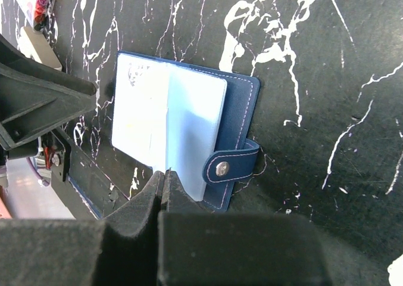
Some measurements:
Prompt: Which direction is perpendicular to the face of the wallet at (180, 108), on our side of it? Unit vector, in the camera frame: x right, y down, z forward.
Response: [-0.66, 0.15, -0.74]

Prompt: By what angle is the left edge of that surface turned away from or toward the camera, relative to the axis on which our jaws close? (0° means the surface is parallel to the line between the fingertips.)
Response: Away from the camera by 47°.

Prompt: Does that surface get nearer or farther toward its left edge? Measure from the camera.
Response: Farther.

